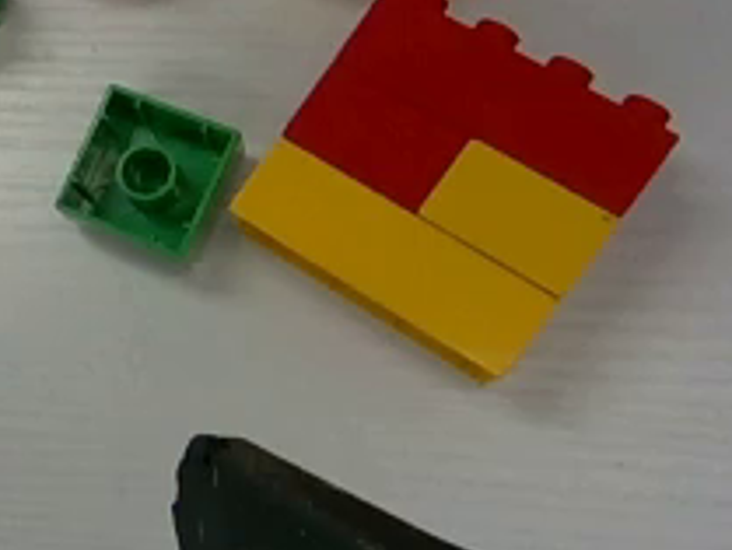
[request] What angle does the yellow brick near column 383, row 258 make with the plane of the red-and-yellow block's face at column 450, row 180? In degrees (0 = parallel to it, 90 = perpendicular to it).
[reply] 0 degrees.
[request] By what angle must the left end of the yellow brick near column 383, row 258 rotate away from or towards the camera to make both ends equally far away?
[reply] Turn it towards the camera by 3 degrees.
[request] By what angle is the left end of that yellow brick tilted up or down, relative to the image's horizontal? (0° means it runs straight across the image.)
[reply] Up by 31 degrees.
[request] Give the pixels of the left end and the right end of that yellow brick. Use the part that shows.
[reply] column 249, row 179 and column 528, row 344
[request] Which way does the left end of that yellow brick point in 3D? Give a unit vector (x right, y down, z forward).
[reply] (-0.84, -0.54, 0.06)
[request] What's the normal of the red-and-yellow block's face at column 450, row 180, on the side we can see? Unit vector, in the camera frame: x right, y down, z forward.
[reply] (0.01, -0.14, -0.99)
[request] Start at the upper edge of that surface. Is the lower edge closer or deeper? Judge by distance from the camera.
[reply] Closer.
